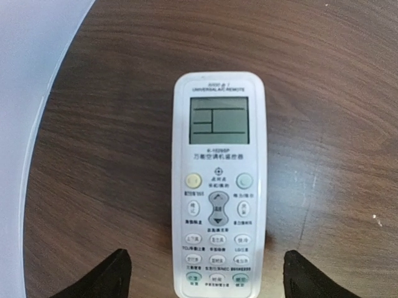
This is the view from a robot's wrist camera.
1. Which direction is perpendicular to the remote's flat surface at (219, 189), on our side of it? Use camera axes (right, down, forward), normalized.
x=-0.11, y=-0.10, z=-0.99
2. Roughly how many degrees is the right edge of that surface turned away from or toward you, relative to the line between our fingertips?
toward by 4°
